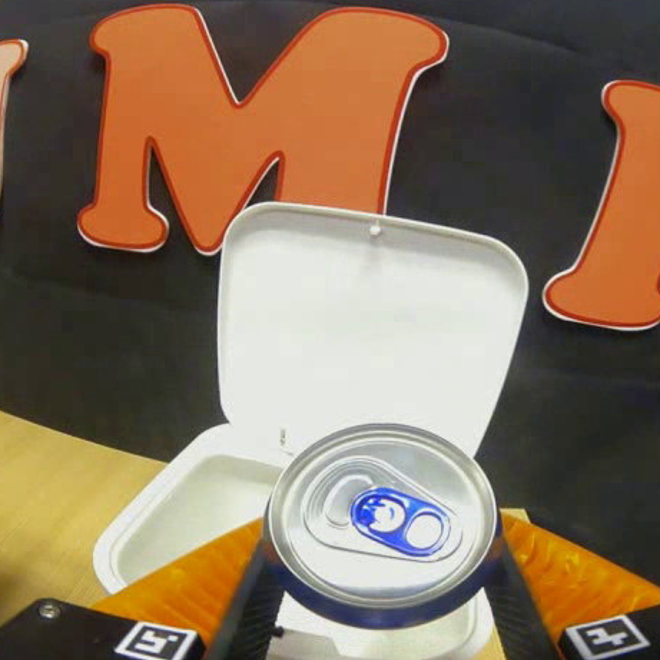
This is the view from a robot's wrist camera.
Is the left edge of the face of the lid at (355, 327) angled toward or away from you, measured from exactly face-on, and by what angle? Away by 10 degrees
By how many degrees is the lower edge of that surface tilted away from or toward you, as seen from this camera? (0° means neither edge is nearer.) Away by 21 degrees
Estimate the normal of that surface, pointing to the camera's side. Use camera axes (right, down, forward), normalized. x=-0.22, y=0.36, z=-0.91
